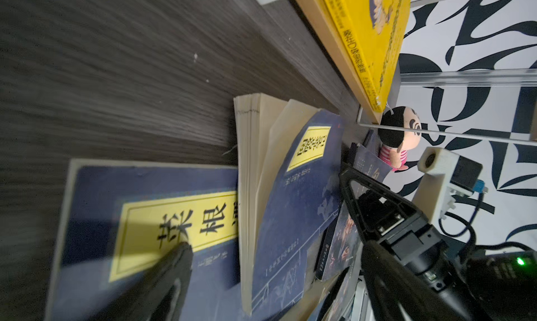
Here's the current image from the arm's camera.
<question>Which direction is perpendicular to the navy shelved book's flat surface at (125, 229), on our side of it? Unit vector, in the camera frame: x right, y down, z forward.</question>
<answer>x=0.72, y=0.26, z=-0.65</answer>
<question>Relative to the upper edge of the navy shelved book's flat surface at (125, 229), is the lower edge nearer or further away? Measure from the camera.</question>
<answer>Further away.</answer>
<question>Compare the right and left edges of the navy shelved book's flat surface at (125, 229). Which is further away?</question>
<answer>Right.</answer>
